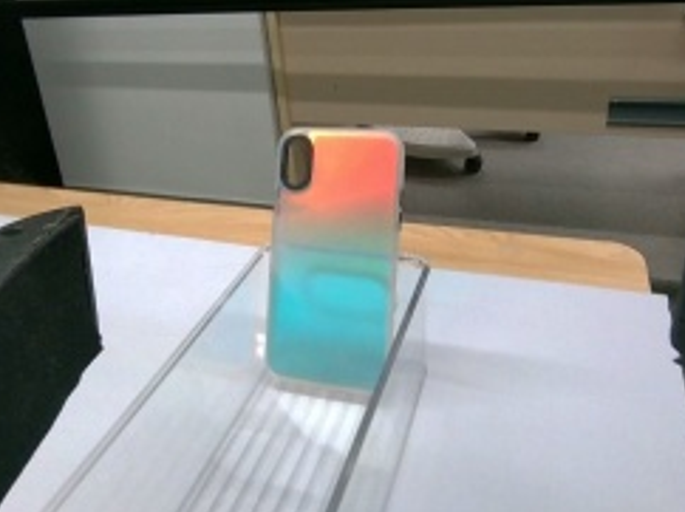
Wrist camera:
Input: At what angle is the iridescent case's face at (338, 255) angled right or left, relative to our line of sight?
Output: 16° left
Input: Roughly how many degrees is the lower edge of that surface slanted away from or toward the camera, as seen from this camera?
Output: 6° away
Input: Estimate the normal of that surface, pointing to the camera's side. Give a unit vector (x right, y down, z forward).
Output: [-0.26, 0.10, -0.96]
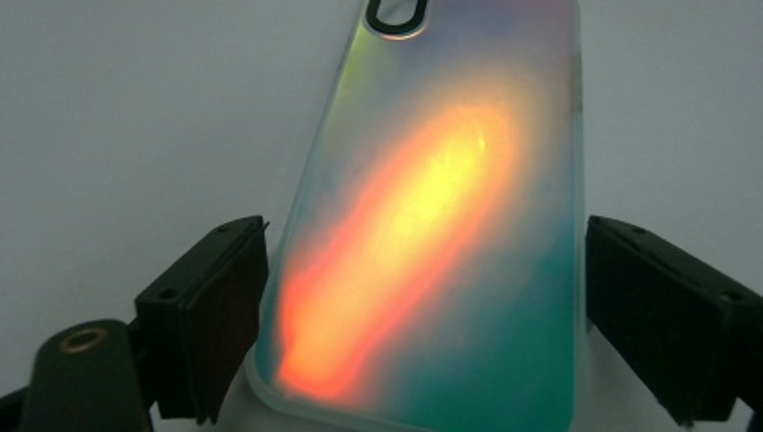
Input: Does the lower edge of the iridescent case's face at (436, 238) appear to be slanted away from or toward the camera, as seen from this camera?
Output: Toward
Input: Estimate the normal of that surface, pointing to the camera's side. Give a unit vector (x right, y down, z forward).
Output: [0.02, -0.37, -0.93]
